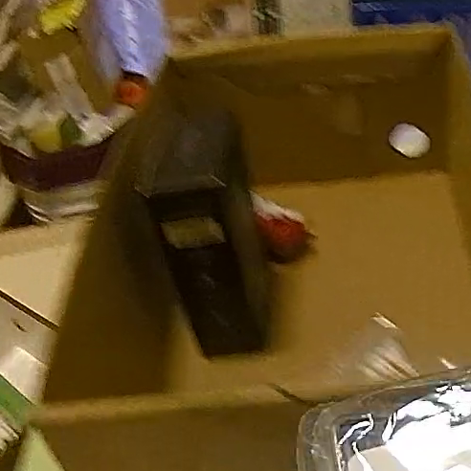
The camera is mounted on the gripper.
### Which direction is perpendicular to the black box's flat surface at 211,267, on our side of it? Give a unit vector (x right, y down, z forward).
x=-0.07, y=0.60, z=-0.80

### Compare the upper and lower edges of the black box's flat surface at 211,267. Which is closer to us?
the upper edge

